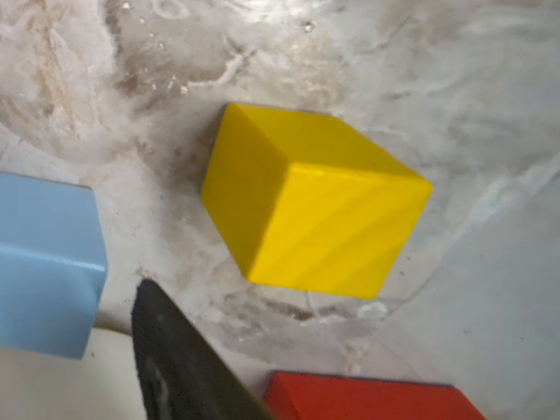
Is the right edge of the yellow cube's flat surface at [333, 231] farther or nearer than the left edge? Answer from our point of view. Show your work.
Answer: Normal (right, down, forward): [0.41, 0.55, -0.73]
Result: farther
